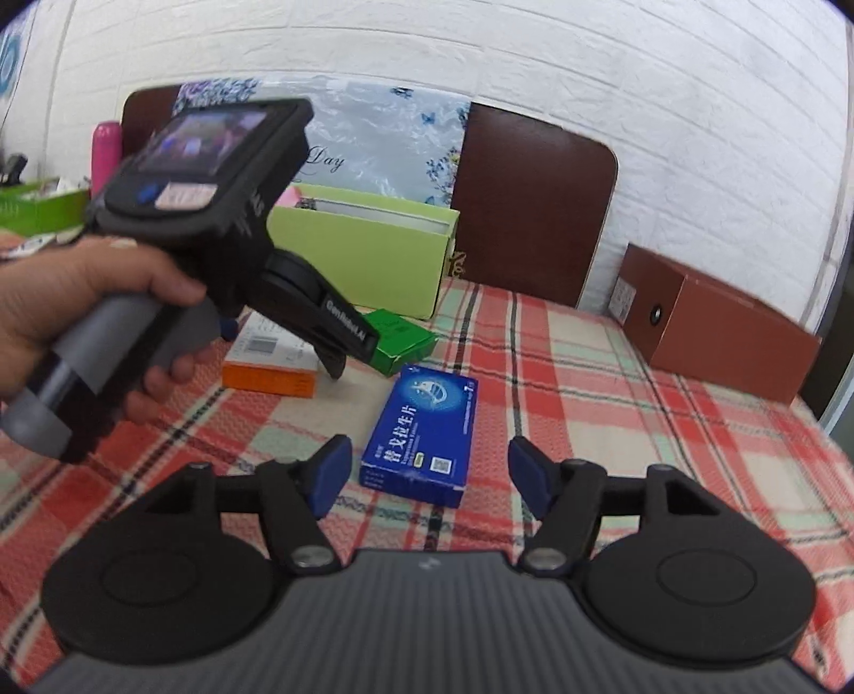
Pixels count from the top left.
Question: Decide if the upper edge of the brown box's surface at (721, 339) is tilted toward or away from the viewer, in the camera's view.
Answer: toward the viewer

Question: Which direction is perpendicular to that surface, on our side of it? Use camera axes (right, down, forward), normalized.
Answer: x=-0.13, y=0.46, z=-0.88

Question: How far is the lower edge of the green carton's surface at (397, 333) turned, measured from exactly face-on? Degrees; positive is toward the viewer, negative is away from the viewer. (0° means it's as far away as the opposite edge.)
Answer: 62

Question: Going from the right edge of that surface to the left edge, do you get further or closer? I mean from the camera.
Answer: closer

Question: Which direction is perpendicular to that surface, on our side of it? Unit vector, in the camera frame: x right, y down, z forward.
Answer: x=0.20, y=-0.85, z=-0.48

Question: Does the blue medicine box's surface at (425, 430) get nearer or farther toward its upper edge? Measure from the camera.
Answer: farther

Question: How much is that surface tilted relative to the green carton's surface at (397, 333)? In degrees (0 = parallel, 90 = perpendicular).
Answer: 1°

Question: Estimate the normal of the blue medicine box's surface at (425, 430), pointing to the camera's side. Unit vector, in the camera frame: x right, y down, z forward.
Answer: x=0.18, y=-0.85, z=-0.49

